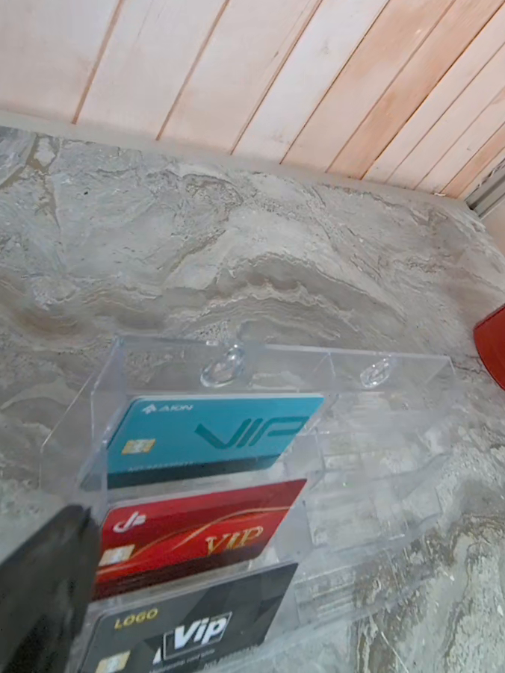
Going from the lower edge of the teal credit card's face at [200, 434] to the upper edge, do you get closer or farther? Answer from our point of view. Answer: Closer.
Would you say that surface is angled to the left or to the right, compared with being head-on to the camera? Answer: To the right.
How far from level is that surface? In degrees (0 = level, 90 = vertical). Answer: 77 degrees.
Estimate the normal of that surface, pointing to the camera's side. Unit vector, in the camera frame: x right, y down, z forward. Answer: [0.31, 0.74, -0.60]
